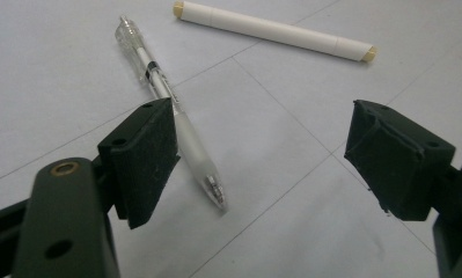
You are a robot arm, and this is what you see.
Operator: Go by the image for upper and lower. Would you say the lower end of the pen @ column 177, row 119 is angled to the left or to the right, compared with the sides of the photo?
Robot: To the right.
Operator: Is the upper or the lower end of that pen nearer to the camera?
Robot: The lower end.
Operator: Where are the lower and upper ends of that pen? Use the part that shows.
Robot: column 226, row 207 and column 120, row 16
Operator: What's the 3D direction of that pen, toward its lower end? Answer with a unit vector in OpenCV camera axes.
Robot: [0.50, 0.78, -0.37]
